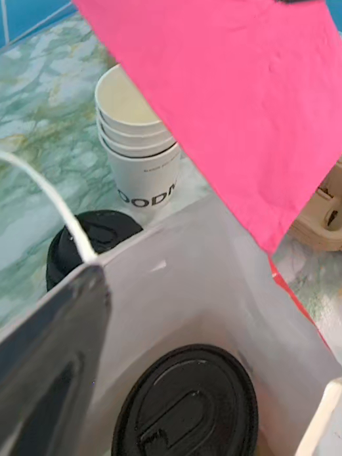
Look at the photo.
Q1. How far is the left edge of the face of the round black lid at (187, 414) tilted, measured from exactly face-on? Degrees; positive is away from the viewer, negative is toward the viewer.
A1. 1

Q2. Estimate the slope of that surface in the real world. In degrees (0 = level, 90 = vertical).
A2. 6 degrees

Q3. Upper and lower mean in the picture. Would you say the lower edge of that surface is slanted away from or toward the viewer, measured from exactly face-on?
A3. toward

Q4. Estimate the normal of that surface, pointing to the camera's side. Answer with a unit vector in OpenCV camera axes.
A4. (-0.03, -0.59, -0.81)

